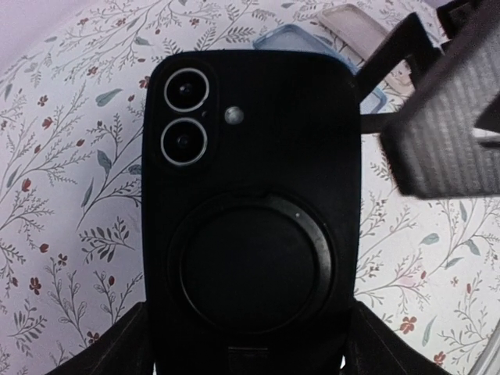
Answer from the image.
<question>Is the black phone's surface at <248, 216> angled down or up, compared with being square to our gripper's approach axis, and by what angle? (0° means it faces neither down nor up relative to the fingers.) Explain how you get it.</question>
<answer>Normal (right, down, forward): [0.01, 0.00, -1.00]
Fingers: [0.00, -0.44, 0.90]
Result: 26 degrees up</answer>
